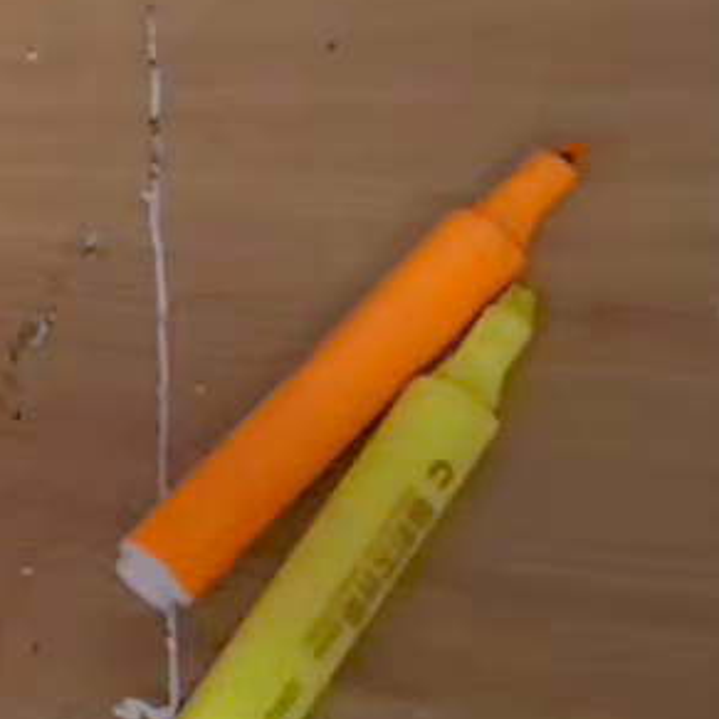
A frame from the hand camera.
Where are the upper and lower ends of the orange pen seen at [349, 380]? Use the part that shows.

[579, 146] and [138, 594]

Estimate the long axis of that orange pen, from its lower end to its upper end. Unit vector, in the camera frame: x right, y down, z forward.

x=0.62, y=-0.73, z=0.29

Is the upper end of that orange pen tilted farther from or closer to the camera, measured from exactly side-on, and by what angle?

16° farther

